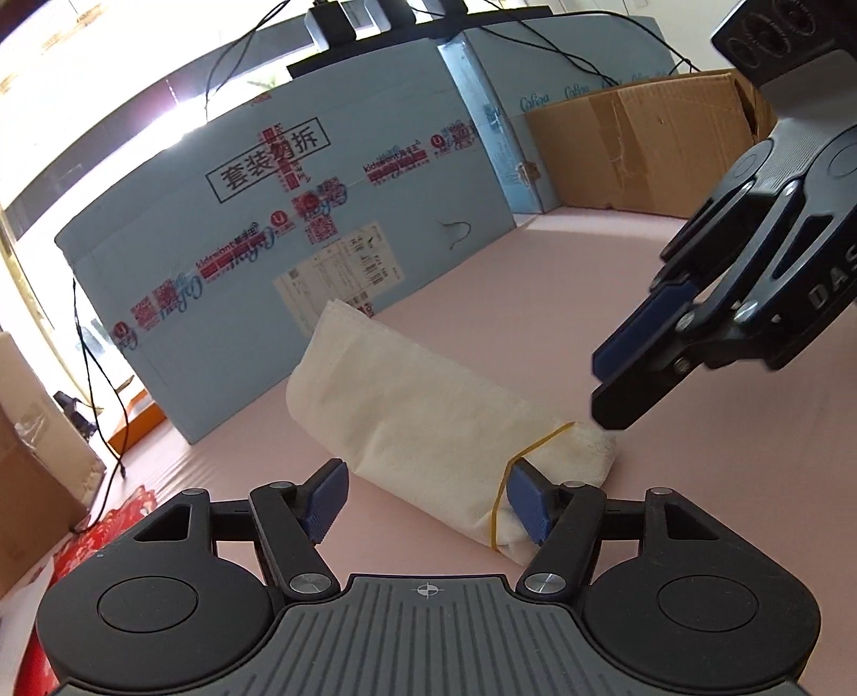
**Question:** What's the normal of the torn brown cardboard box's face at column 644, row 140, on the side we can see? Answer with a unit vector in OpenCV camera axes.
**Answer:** x=-0.83, y=0.55, z=-0.11

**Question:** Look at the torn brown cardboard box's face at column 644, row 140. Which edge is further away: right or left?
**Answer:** The left edge

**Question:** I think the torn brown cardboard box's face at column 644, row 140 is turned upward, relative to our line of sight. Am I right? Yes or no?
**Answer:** No

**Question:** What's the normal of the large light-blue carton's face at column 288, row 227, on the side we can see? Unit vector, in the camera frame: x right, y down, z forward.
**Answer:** x=0.44, y=0.22, z=-0.87

